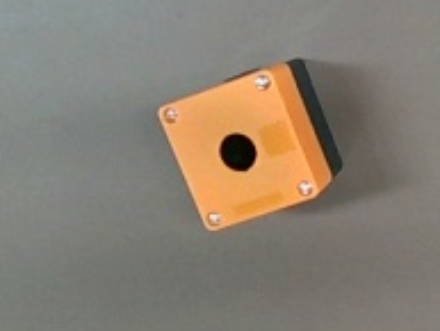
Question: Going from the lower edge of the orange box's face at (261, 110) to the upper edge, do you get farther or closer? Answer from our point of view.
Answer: Closer.

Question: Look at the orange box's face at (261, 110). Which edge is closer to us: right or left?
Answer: Right.

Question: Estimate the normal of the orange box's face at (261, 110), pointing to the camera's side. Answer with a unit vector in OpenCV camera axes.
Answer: (-0.35, 0.22, -0.91)

